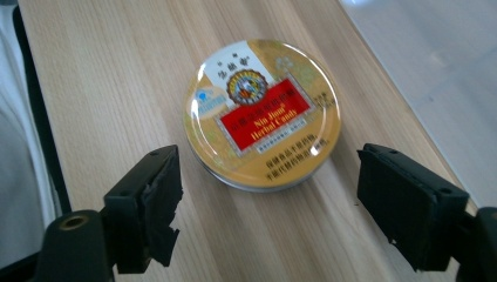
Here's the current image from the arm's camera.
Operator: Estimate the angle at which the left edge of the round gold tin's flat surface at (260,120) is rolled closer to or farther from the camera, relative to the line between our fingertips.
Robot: Farther from the camera by 2°
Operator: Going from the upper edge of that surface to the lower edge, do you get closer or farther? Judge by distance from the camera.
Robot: Closer
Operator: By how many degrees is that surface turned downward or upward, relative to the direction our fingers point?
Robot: Upward by 35°
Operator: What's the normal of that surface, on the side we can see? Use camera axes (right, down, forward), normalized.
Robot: (-0.02, -0.29, -0.96)
